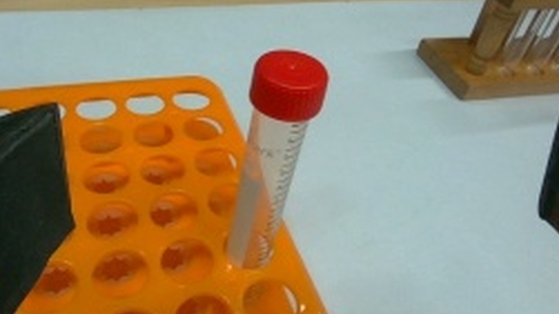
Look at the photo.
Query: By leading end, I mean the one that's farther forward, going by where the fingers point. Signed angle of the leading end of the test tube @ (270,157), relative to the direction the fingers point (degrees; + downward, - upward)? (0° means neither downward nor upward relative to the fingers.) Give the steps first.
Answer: Ends: lower (246,268); upper (293,51)
Axis, upper to lower (right, down, forward): [-0.18, 0.75, 0.63]
Fingers: [-0.04, -0.40, 0.92]
Result: 73
